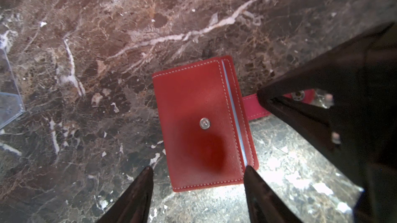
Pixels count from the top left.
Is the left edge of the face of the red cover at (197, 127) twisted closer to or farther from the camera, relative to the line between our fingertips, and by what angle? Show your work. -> Normal (right, down, forward): (-0.15, 0.08, -0.99)
Line between the fingertips: (1.00, 0.00, 0.01)
Result: Farther by 9 degrees
